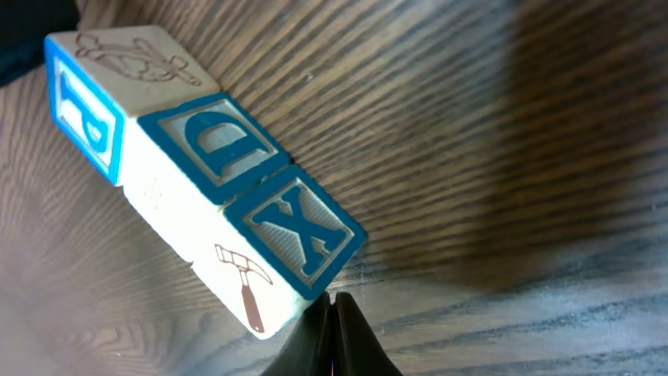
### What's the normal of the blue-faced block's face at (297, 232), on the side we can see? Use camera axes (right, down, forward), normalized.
x=0.51, y=-0.56, z=-0.65

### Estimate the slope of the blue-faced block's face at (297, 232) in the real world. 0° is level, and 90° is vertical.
90 deg

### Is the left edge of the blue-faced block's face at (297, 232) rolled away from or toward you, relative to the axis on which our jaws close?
Toward

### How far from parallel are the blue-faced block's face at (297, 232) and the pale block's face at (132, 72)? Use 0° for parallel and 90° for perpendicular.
0 deg

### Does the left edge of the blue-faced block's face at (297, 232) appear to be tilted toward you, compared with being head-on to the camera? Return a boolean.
True

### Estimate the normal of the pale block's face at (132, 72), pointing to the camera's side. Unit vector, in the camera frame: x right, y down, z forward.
x=0.50, y=-0.56, z=-0.65

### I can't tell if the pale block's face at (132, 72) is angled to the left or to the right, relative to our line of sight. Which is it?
Right

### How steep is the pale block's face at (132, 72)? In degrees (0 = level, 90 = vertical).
90 deg

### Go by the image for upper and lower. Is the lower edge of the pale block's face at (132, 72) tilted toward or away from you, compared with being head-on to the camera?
Toward

